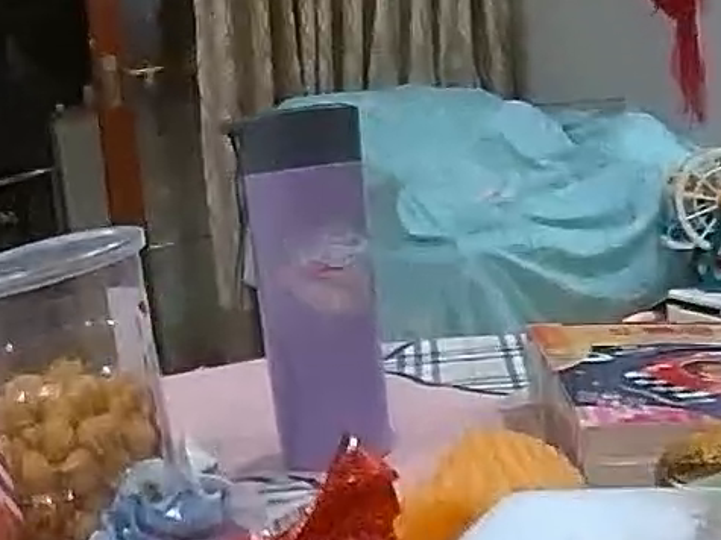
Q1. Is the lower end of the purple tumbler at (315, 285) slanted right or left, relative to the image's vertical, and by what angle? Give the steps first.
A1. Ends: lower (340, 467); upper (294, 106)
Result: right by 7°

